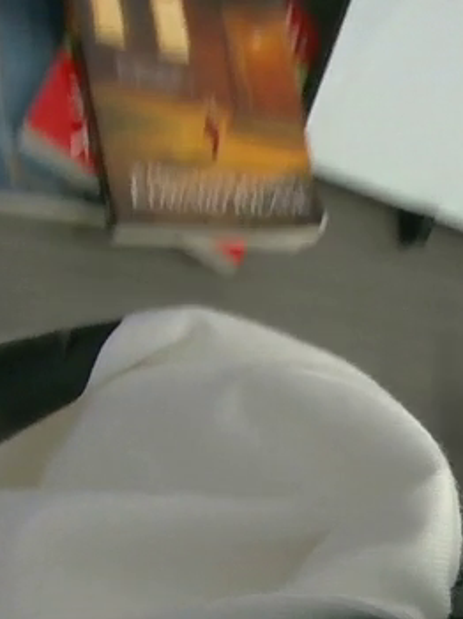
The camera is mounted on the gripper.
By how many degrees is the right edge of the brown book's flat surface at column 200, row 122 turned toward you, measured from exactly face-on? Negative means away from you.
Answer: -24
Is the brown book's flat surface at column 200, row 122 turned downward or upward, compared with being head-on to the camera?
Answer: Upward
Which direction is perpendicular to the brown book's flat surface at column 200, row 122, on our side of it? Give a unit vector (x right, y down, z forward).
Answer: (0.39, -0.21, -0.90)
